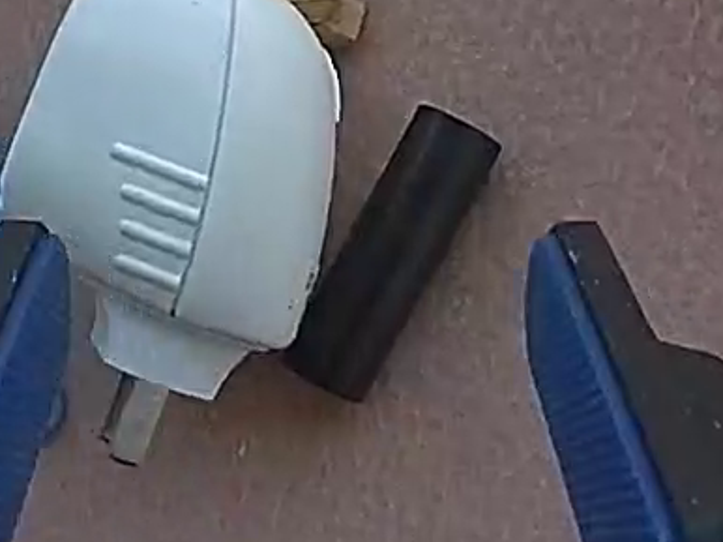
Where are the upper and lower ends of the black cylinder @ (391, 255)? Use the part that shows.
(459, 121) and (320, 388)
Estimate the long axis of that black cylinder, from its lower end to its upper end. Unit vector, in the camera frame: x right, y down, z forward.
(0.46, -0.89, -0.03)
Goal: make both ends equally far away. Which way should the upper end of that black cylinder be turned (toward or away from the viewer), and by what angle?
0°
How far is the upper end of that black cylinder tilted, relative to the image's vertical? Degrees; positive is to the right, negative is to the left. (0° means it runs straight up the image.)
28
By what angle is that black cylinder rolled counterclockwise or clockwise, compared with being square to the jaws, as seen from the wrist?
30° clockwise
